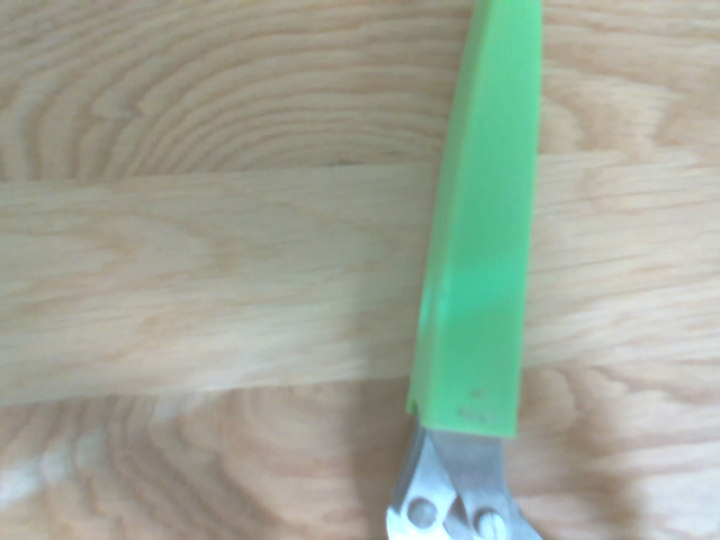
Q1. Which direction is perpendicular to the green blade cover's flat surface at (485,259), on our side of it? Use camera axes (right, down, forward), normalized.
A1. x=0.05, y=-0.09, z=-0.99

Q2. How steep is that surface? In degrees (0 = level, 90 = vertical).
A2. 2°

